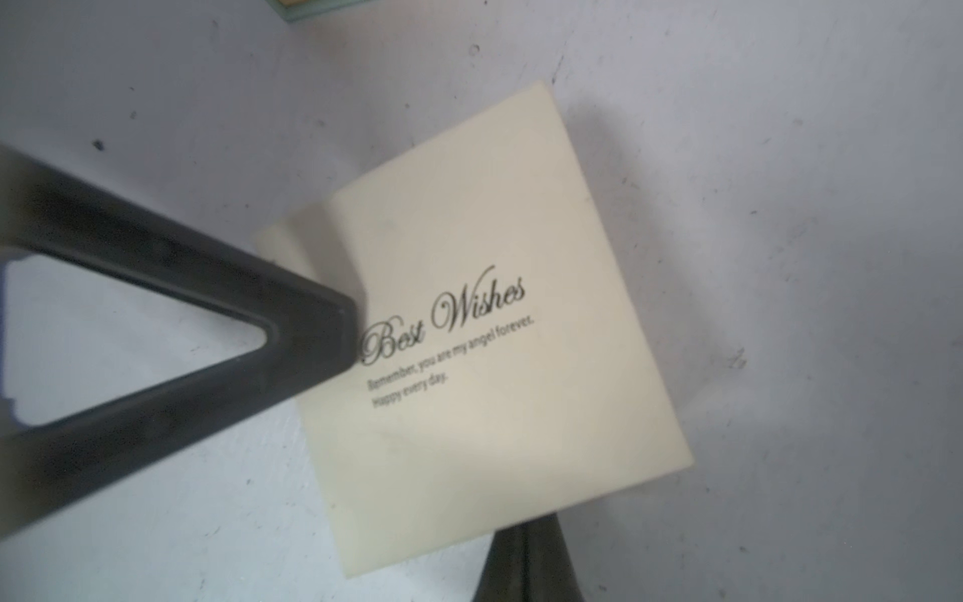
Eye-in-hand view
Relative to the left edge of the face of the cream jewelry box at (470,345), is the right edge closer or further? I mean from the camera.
Closer.
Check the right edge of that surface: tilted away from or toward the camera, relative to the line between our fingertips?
Toward the camera.
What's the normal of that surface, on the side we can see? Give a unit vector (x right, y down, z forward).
[-0.23, -0.10, -0.97]
